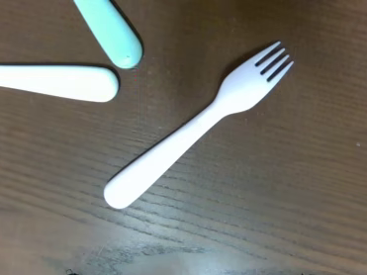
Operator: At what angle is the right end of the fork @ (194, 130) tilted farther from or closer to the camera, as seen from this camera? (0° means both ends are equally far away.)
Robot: 8° closer.
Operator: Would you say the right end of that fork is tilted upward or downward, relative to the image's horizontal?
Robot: Up.
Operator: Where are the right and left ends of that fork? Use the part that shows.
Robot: (287, 52) and (107, 202)
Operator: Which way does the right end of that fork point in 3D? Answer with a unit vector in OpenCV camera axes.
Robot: (0.76, -0.63, -0.16)
